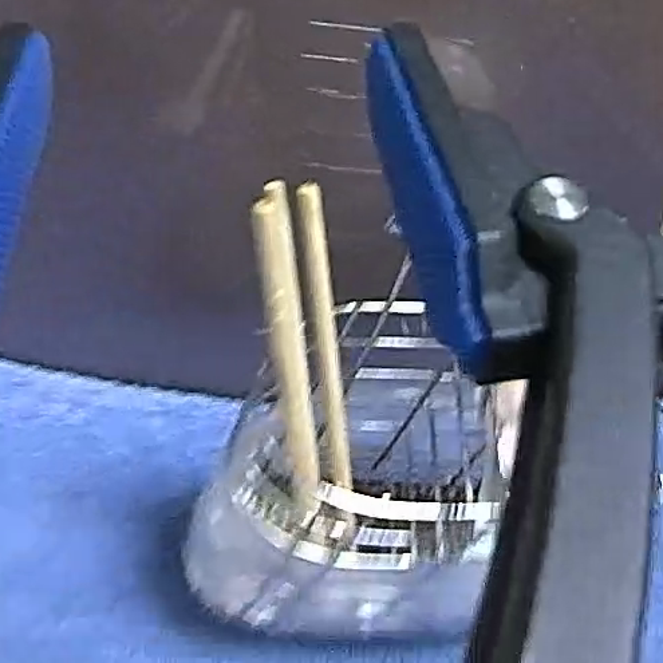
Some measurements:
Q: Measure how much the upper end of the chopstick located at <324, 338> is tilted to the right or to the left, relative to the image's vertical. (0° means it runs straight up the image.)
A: Left by 7°
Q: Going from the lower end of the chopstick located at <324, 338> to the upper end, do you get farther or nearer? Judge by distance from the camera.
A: Nearer
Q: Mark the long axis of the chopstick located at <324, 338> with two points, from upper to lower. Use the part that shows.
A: <306, 182> and <341, 492>
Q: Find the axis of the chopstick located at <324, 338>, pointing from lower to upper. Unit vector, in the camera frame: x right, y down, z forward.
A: x=-0.11, y=-0.91, z=-0.40
